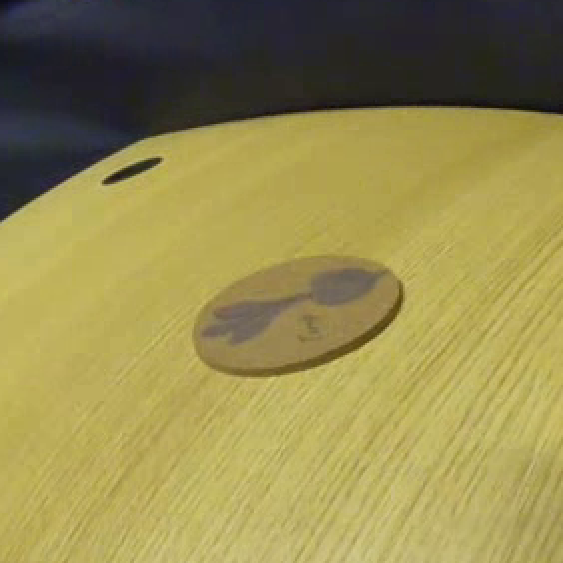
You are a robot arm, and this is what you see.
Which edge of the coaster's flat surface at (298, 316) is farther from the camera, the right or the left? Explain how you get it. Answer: Normal (right, down, forward): [-0.27, -0.83, -0.49]
Result: left
